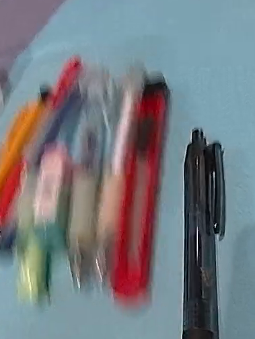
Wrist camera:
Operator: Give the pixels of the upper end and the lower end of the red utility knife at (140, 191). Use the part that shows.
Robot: (155, 80) and (128, 303)
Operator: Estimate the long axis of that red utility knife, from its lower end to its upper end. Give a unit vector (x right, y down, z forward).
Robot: [0.11, -0.79, 0.61]
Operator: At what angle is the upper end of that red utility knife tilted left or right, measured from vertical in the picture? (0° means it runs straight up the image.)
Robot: right by 7 degrees
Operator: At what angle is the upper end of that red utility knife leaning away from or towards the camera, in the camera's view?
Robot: away by 38 degrees
